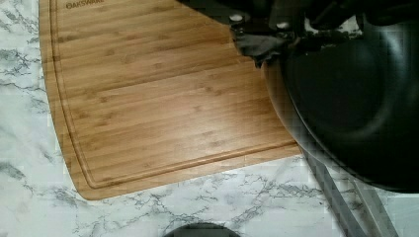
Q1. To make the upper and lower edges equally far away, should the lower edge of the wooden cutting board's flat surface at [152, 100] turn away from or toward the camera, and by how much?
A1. turn it 5 degrees away from the camera

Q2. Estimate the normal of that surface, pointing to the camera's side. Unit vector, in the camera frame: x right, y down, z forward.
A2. (0.04, -0.03, -1.00)

